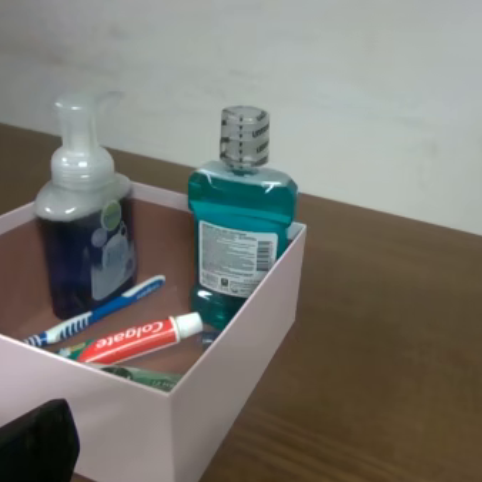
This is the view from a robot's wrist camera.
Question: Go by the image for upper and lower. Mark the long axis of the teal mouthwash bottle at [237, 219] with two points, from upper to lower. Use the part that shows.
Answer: [255, 107] and [219, 328]

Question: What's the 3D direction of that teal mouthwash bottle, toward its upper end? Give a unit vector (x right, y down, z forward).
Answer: x=0.15, y=-0.87, z=-0.47

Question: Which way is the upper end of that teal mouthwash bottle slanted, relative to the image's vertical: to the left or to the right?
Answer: Right

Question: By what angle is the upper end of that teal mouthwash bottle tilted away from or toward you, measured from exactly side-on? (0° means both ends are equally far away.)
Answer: 27° toward

